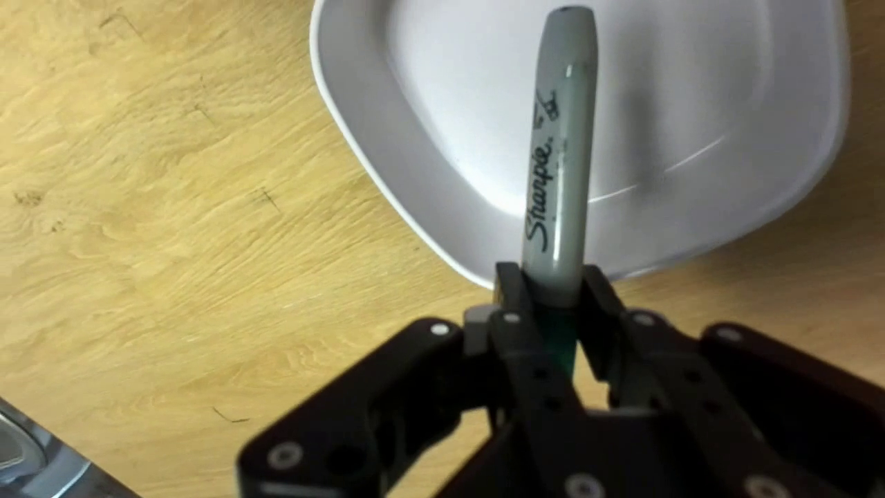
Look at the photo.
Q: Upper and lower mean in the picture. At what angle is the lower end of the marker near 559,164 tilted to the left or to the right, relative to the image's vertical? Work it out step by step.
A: Ends: lower 548,307; upper 571,6
Result: Left by 4°
